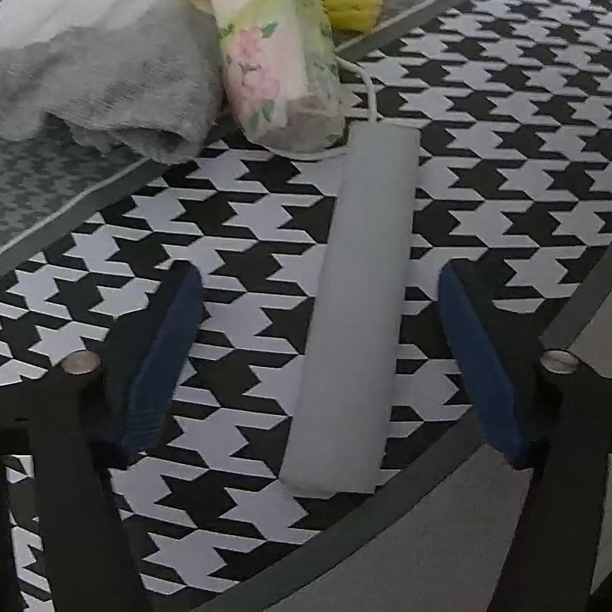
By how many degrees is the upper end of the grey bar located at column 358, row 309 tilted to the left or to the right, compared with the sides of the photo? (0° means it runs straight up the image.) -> 9° right
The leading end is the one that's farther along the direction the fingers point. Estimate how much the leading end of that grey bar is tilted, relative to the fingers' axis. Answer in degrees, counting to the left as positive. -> -13
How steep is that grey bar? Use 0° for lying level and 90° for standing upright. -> 1°
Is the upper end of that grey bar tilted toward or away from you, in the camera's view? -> Away
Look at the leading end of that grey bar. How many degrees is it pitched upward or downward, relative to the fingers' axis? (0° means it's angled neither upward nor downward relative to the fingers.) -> 36° up
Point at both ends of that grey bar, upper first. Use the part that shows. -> column 384, row 121 and column 324, row 492
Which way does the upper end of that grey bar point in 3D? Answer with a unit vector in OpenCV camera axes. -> x=0.19, y=-0.93, z=0.32
